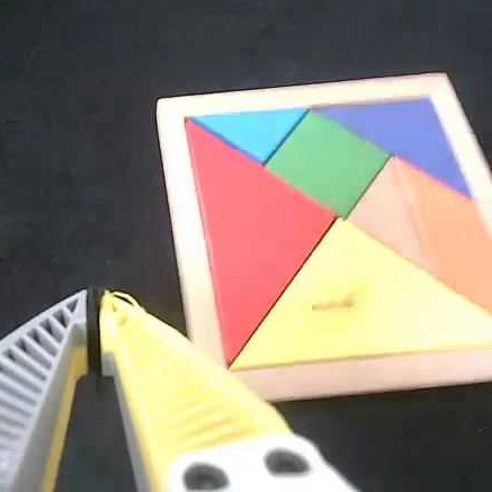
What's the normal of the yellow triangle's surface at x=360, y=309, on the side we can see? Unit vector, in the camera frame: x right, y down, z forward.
[0.17, -0.35, -0.92]

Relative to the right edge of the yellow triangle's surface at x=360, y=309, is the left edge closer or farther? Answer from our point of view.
Closer

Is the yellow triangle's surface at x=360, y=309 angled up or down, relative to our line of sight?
Up

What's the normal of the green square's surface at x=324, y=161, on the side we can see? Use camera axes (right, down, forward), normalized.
[0.18, -0.34, -0.92]

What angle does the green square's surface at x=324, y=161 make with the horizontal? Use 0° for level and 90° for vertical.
1 degree

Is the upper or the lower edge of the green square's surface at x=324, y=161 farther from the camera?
The upper edge

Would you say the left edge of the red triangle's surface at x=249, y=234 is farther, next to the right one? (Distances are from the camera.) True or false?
False

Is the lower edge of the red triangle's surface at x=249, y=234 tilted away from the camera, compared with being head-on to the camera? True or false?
False

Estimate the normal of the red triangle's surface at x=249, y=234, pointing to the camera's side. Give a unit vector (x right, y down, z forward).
[0.22, -0.34, -0.91]

